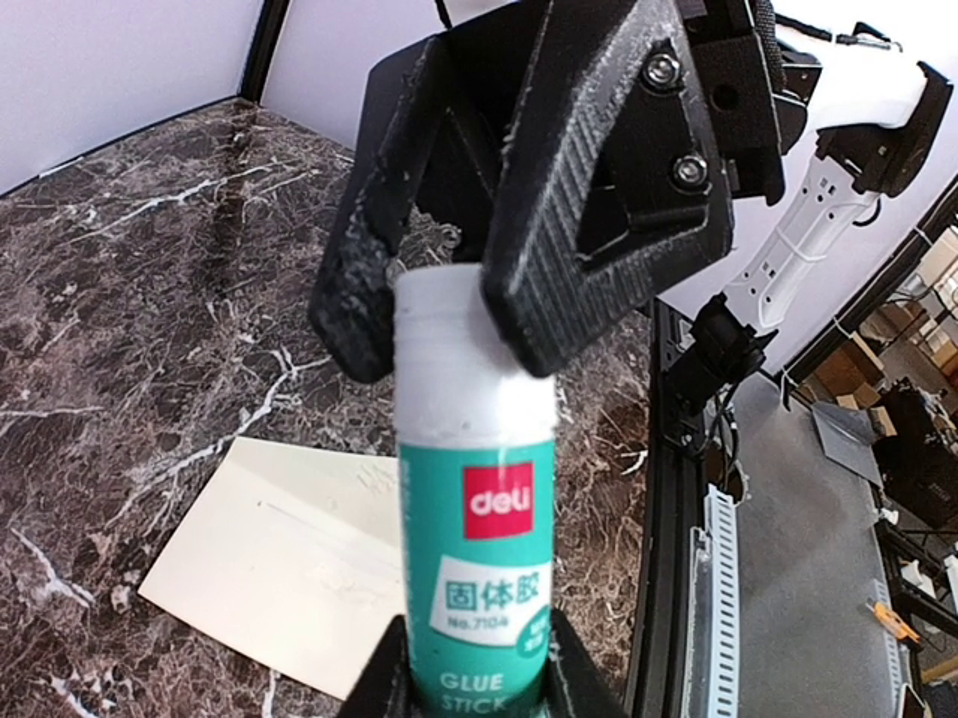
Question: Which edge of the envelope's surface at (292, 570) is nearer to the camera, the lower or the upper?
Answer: the lower edge

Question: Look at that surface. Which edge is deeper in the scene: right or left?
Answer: the right edge

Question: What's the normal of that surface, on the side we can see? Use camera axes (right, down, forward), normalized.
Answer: (0.42, -0.65, -0.63)

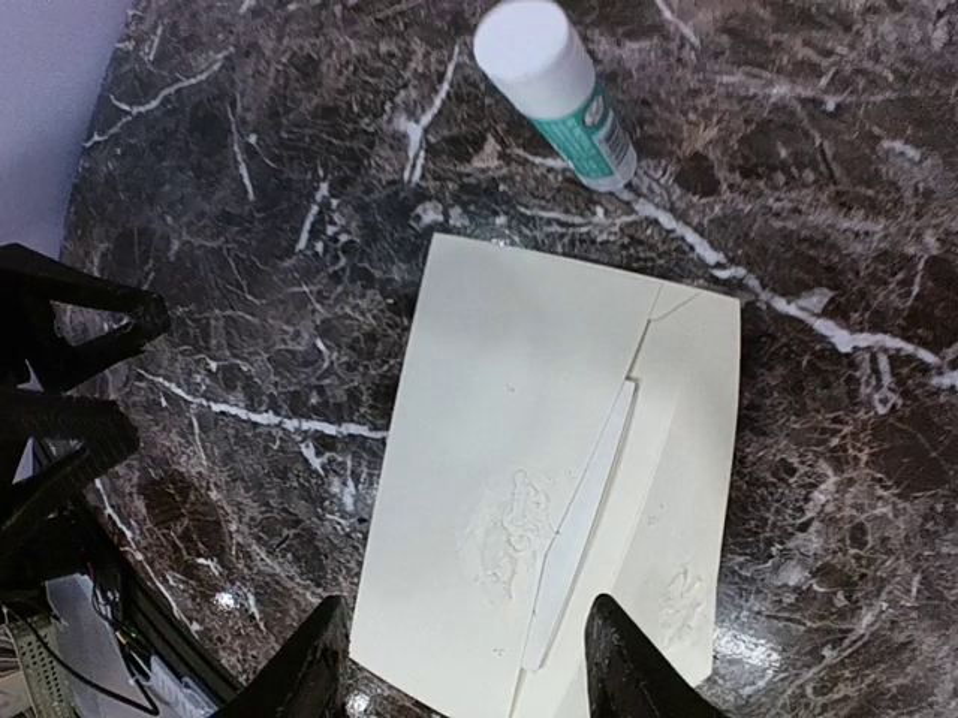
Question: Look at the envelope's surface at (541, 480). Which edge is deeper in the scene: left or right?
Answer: the left edge

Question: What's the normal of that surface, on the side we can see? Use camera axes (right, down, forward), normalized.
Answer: (-0.44, 0.01, -0.90)

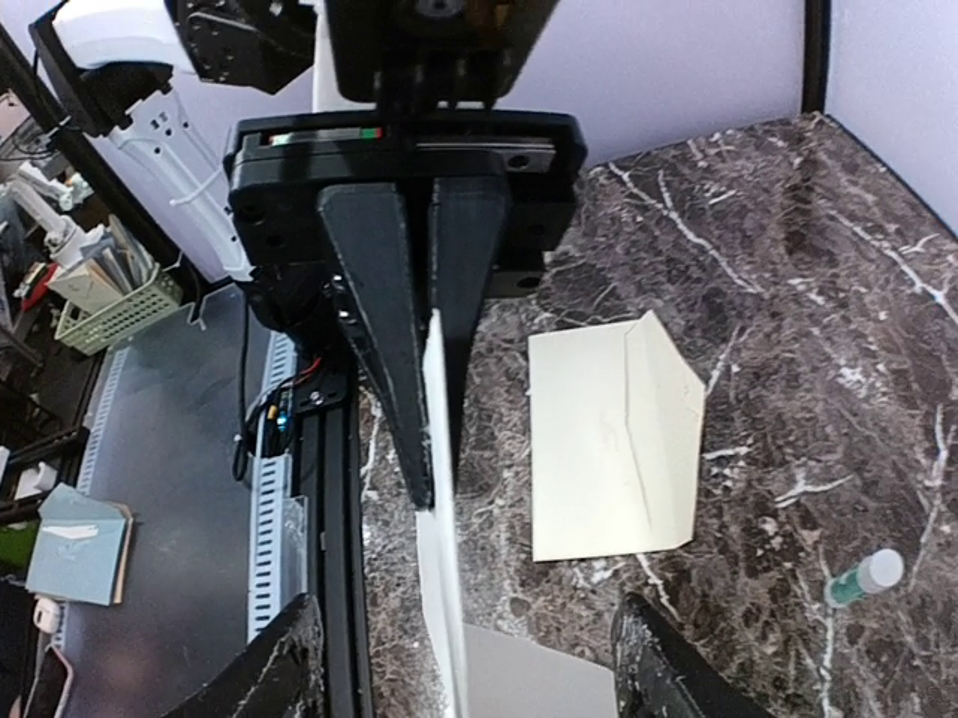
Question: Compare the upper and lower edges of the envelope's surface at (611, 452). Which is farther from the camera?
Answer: the upper edge

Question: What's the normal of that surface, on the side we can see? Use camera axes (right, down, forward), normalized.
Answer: (-0.28, -0.56, -0.78)

